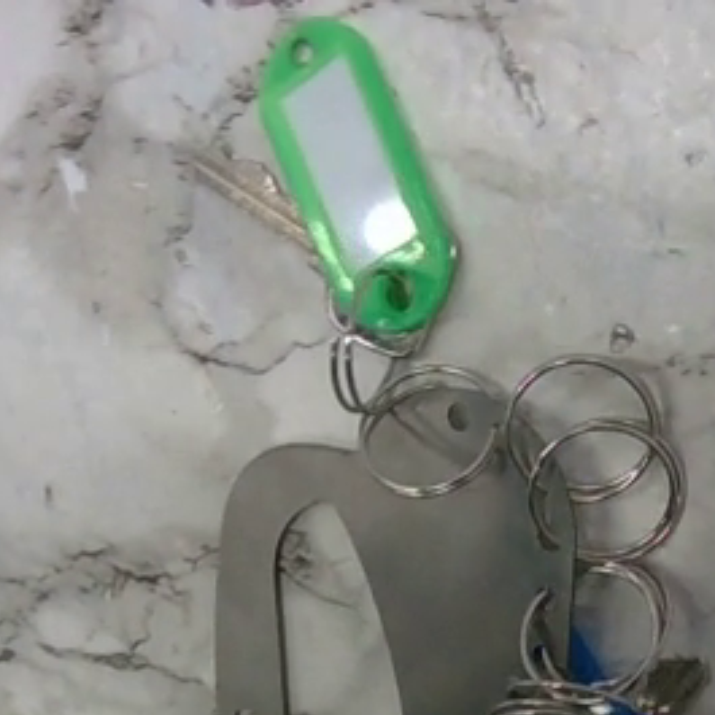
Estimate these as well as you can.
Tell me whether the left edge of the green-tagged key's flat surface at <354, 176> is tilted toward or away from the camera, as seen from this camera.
away
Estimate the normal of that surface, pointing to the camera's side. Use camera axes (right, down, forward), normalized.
x=-0.56, y=0.05, z=-0.82
